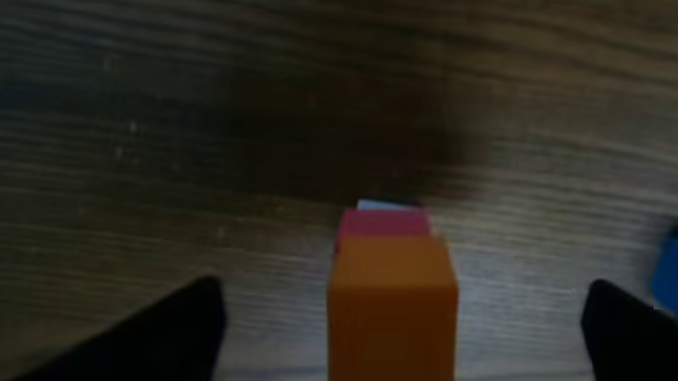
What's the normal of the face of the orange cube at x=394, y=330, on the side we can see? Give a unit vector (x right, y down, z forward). [-0.13, 0.18, -0.97]
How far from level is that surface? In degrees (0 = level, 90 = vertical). 5°
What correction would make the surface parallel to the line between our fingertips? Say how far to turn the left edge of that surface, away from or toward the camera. Turn it away from the camera by 4°
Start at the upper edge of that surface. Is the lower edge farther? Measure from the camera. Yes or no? Yes
